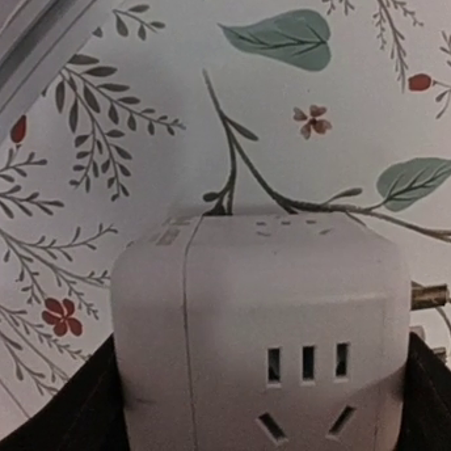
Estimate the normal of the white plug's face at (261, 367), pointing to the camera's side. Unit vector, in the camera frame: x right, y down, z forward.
x=-0.04, y=0.16, z=-0.99
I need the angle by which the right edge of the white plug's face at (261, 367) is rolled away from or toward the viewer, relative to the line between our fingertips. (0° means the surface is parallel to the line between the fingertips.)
away by 3 degrees
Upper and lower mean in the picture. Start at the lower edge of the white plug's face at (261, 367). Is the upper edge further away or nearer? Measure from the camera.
nearer
